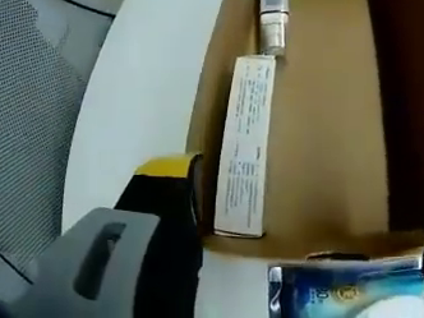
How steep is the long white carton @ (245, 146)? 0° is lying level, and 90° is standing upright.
0 degrees

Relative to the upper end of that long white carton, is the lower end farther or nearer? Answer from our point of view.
nearer

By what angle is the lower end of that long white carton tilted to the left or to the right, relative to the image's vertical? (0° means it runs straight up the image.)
left by 6 degrees

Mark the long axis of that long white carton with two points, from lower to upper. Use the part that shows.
(238, 236) and (256, 54)

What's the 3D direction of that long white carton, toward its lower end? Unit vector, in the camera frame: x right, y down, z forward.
x=-0.16, y=0.98, z=-0.14

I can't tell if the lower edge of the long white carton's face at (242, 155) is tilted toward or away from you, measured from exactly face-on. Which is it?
toward

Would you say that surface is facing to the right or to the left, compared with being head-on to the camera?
left

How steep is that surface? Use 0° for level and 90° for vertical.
2 degrees

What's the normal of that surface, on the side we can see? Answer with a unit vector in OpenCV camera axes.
x=-0.25, y=-0.18, z=-0.95

